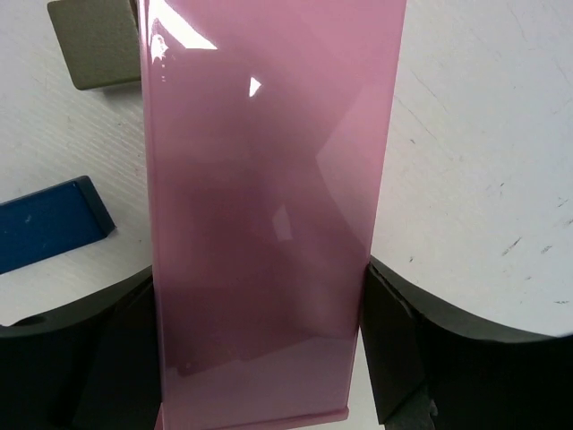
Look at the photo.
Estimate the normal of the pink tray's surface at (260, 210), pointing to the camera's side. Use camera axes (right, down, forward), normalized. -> [0.24, 0.30, -0.93]
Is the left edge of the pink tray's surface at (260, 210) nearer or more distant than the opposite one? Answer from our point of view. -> Nearer
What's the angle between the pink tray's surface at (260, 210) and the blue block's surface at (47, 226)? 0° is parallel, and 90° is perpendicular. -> 6 degrees
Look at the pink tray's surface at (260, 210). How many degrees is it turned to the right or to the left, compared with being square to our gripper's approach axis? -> 16 degrees to the right
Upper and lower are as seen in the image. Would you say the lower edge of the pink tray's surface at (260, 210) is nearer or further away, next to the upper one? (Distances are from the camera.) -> Further away
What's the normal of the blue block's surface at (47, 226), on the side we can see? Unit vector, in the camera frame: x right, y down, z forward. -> [0.13, 0.30, -0.95]
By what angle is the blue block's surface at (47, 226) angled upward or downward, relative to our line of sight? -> 21 degrees downward
